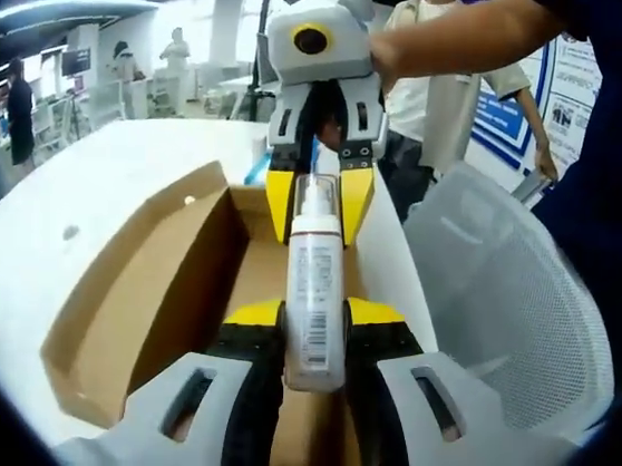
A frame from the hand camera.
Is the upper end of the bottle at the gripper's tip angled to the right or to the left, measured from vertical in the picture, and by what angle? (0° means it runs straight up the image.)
0 deg

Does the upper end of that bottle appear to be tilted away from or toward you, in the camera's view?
Away

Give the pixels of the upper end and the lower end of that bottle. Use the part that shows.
(316,174) and (315,392)

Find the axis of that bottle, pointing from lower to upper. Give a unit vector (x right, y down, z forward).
[0.02, -0.89, 0.46]

